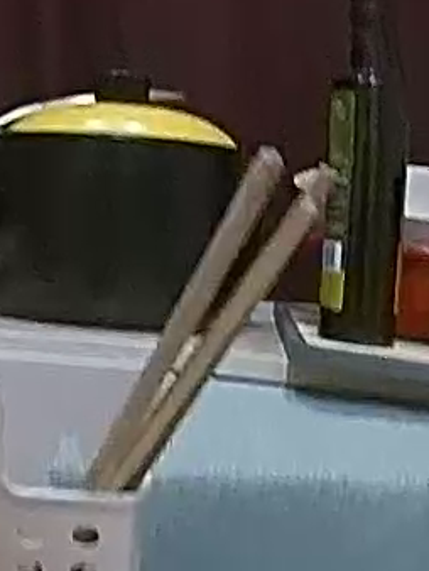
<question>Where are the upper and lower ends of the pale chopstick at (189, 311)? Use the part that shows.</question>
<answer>(279, 151) and (99, 472)</answer>
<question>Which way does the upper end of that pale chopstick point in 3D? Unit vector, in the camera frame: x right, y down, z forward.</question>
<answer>[0.43, -0.75, -0.50]</answer>
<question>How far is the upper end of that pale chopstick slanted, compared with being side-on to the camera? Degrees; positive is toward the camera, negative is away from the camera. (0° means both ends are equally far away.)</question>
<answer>33</answer>
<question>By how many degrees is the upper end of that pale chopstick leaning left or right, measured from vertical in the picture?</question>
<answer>29° right.</answer>
